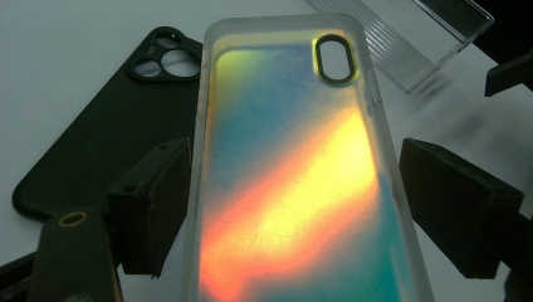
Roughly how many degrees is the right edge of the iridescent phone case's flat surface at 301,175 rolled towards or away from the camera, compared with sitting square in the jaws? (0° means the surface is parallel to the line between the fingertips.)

0°

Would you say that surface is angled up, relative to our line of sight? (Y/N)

Y

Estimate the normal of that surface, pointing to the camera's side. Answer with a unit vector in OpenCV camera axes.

[0.00, -0.44, -0.90]

